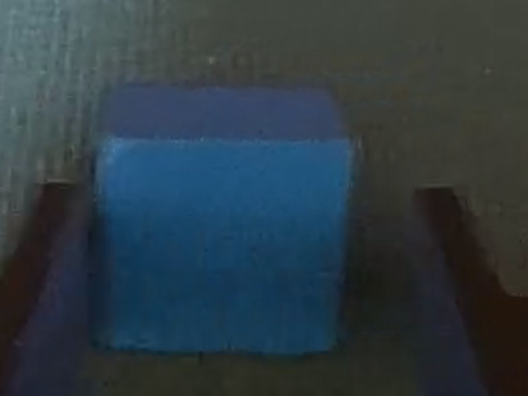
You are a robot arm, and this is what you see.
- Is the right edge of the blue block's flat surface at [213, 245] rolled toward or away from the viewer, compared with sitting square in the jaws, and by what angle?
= 0 degrees
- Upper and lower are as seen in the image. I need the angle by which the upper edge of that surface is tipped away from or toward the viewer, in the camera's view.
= 27 degrees toward the viewer
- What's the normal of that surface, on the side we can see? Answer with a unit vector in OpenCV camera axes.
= [0.02, 0.42, -0.91]
